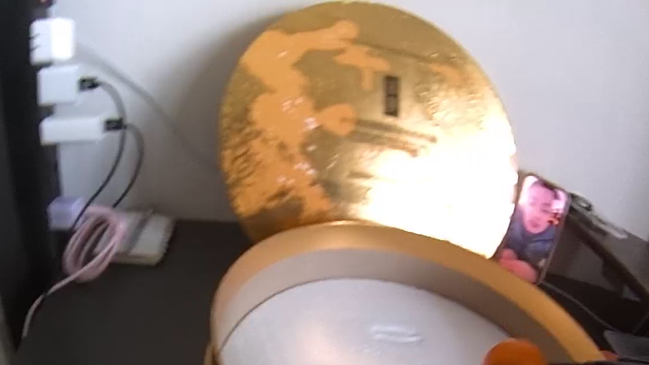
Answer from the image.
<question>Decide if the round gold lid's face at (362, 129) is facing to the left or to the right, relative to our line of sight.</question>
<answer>to the right</answer>
